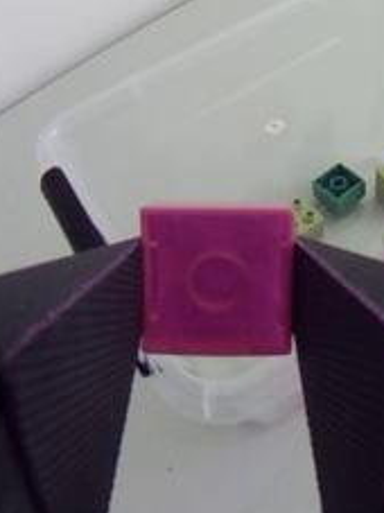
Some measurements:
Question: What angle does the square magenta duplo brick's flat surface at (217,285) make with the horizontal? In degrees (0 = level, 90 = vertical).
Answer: 42 degrees.

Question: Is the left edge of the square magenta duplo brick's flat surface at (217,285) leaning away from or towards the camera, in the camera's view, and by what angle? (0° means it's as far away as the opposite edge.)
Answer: 2 degrees away.

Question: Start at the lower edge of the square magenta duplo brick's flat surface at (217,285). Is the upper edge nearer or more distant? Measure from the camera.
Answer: Nearer.

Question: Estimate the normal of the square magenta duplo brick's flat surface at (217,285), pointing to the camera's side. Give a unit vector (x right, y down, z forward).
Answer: x=-0.09, y=0.17, z=-0.98

